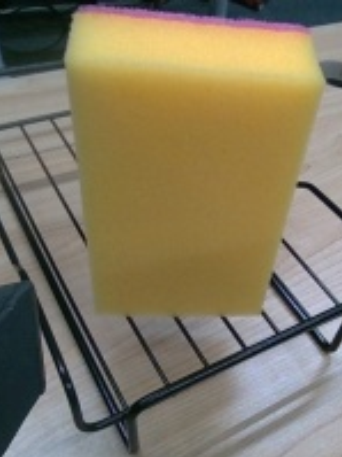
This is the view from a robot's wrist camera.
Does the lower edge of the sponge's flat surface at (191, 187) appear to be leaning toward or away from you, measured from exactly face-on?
away from me

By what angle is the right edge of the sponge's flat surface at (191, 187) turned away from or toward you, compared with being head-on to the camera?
away from me by 5°

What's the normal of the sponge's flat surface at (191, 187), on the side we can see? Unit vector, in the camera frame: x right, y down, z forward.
[0.04, 0.69, -0.72]

